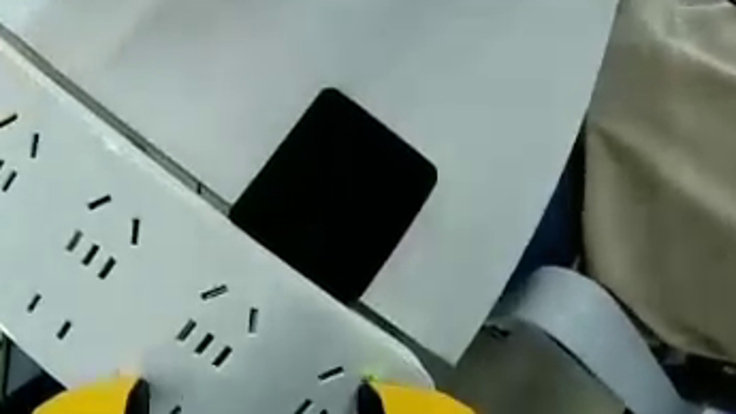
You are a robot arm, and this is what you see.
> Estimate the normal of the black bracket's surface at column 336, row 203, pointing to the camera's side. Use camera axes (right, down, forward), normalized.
x=0.30, y=-0.06, z=-0.95
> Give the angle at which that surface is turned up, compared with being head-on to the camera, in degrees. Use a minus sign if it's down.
4
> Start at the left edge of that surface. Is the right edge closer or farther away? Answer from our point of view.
Farther away.
